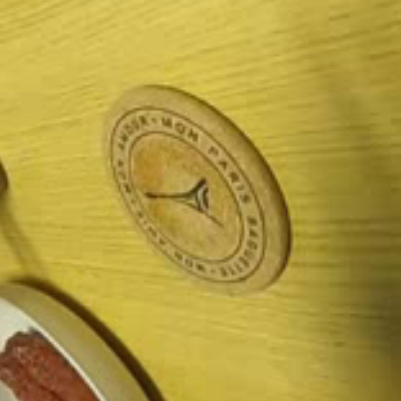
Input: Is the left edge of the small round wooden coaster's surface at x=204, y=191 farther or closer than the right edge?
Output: farther
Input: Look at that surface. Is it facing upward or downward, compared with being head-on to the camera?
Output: down
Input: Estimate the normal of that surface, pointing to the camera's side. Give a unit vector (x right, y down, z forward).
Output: (-0.69, 0.48, -0.54)
